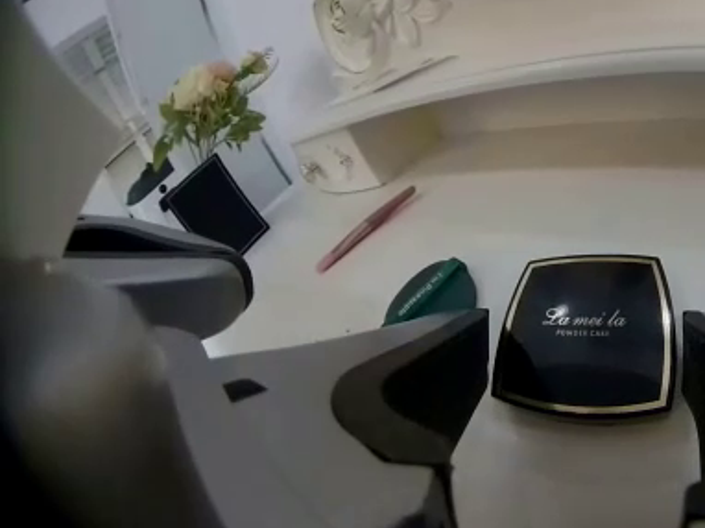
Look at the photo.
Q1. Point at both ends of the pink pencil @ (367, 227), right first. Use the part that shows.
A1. (416, 187) and (317, 271)

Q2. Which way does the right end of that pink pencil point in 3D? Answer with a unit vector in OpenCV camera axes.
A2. x=0.73, y=-0.66, z=-0.17

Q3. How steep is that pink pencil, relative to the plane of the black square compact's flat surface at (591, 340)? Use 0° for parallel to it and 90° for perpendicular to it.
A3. 2 deg.

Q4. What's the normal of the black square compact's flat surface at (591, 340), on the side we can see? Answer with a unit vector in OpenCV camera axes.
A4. x=-0.62, y=-0.62, z=-0.47

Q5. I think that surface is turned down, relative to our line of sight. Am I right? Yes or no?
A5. No.

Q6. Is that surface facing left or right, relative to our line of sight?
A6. Left.

